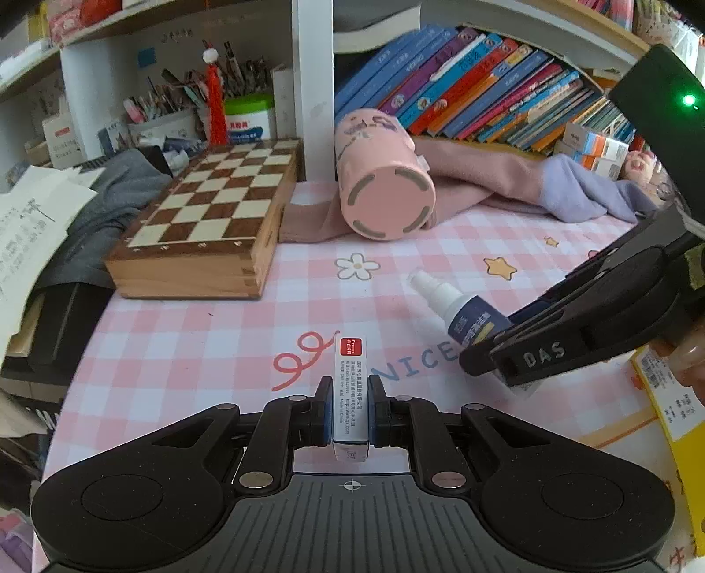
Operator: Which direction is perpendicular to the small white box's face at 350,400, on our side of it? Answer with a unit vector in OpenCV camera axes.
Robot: (-0.01, -0.83, -0.56)
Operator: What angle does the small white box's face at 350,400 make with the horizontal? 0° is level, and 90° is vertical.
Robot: 10°
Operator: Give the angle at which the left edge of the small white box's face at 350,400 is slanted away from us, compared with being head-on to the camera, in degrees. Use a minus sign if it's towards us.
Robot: 1
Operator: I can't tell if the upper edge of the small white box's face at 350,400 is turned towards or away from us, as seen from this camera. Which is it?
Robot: away from us
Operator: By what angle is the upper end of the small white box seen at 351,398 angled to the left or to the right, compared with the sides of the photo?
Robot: 0°
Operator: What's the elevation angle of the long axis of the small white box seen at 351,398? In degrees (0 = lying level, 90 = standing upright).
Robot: 9°
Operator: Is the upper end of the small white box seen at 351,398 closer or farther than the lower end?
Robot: farther
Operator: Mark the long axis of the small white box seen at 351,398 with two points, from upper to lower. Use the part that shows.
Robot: 351,333 and 351,462
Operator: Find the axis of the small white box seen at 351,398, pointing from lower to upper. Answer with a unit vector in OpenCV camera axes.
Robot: (0.00, -0.56, 0.83)
